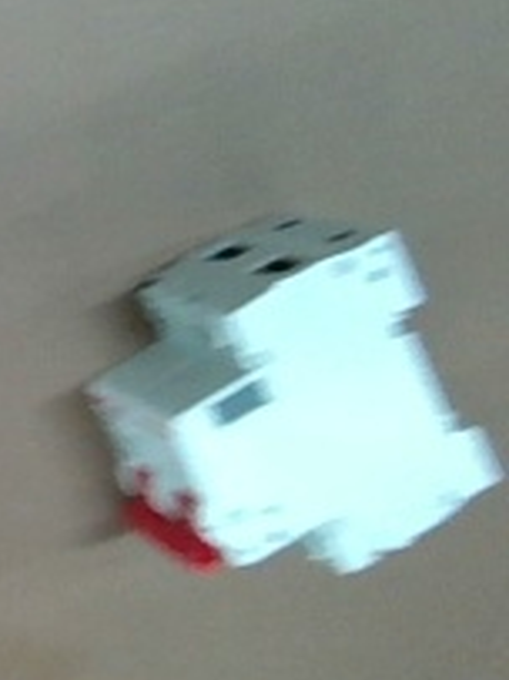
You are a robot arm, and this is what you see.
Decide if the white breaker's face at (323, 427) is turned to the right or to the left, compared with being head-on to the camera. Right
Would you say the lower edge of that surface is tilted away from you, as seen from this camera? Yes
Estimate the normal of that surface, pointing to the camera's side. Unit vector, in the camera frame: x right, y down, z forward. (0.58, 0.22, -0.78)
